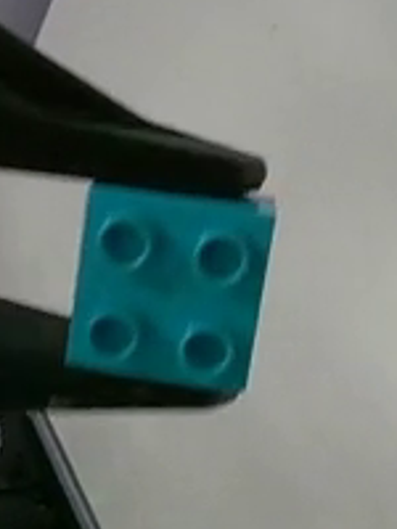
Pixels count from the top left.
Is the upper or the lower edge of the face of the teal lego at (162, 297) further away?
the lower edge
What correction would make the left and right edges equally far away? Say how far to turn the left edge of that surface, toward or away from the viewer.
turn it 7 degrees toward the viewer
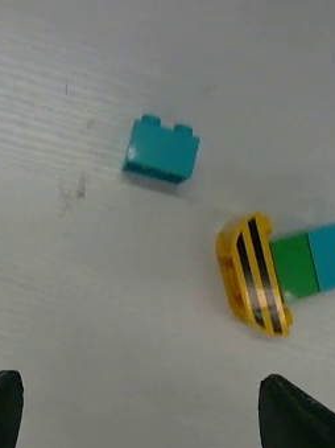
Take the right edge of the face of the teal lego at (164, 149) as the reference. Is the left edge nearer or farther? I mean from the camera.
nearer
